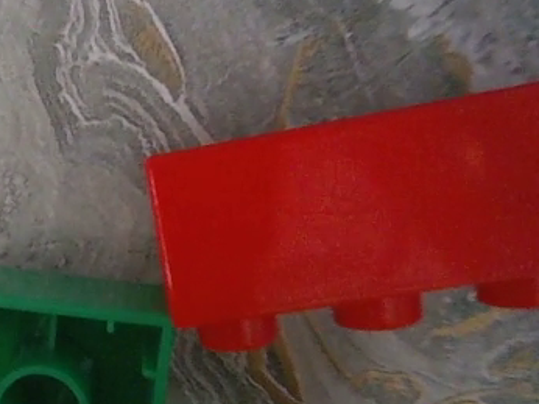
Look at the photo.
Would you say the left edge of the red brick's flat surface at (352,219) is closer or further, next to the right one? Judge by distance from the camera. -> Closer.
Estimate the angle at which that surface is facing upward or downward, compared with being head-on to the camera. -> Down by 4 degrees.
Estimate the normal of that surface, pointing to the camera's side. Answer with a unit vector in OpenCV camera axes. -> [0.18, 0.04, -0.98]
